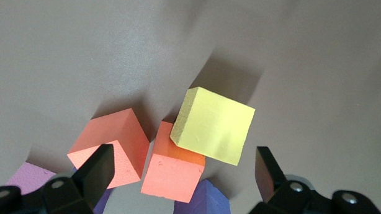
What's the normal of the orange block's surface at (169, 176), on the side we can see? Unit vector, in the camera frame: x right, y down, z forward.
[-0.04, 0.53, -0.85]
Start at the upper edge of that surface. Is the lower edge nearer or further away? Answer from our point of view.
further away
